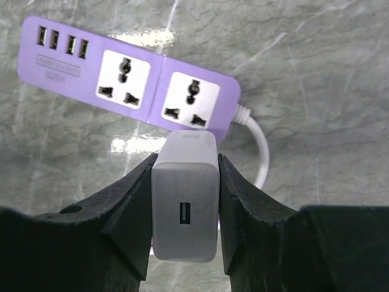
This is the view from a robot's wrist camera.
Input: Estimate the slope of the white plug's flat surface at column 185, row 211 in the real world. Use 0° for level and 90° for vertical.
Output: 4°
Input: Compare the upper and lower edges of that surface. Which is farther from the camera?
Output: the lower edge
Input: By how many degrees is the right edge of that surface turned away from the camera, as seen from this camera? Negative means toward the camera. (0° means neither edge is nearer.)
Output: -4
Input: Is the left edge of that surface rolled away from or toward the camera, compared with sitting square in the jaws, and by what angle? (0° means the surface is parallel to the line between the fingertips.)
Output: 1° away from the camera
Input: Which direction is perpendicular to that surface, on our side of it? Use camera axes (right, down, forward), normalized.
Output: x=-0.04, y=0.26, z=-0.97
